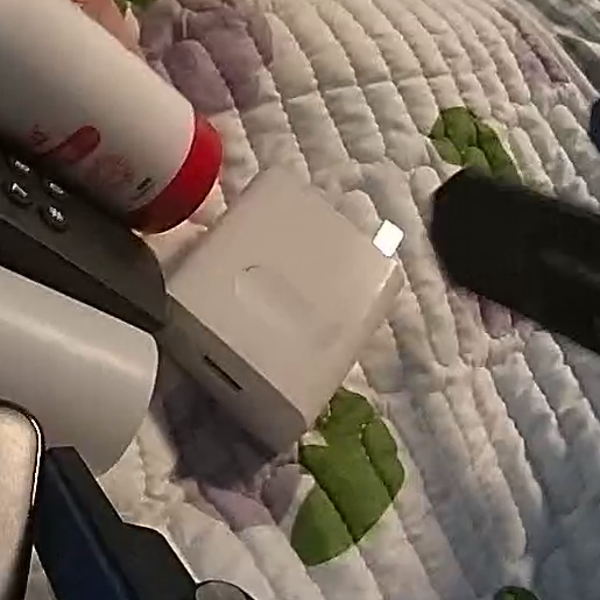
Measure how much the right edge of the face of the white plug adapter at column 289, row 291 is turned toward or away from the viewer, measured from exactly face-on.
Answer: 24 degrees away
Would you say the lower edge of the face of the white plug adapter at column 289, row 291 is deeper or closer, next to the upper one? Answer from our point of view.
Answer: Closer
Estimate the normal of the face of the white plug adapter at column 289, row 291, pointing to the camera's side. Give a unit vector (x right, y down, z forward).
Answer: x=0.38, y=-0.41, z=-0.83
